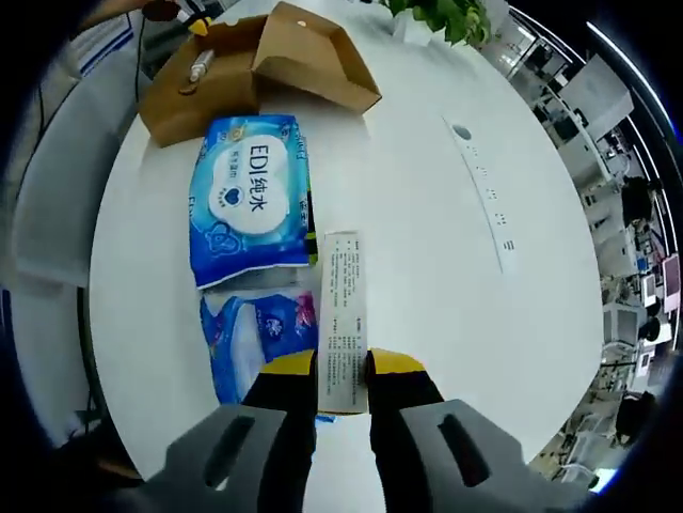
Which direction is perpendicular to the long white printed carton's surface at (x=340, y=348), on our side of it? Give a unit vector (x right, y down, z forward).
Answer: x=-0.03, y=-0.53, z=-0.85
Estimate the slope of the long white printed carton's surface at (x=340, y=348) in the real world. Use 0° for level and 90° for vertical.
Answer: 21 deg.
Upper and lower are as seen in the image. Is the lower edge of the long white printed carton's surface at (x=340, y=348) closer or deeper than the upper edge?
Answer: Closer.
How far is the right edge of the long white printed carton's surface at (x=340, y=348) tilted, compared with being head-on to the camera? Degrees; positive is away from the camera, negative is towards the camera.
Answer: -2
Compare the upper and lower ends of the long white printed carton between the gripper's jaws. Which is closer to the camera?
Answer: Lower.
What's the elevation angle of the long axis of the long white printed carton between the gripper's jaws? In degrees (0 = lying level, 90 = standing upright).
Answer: 17 deg.
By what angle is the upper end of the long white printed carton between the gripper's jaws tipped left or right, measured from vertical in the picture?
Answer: Right by 1 deg.
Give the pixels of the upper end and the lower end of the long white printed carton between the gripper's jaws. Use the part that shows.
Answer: (x=343, y=231) and (x=340, y=415)
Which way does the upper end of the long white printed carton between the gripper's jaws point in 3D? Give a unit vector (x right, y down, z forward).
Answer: x=0.02, y=-0.85, z=0.52
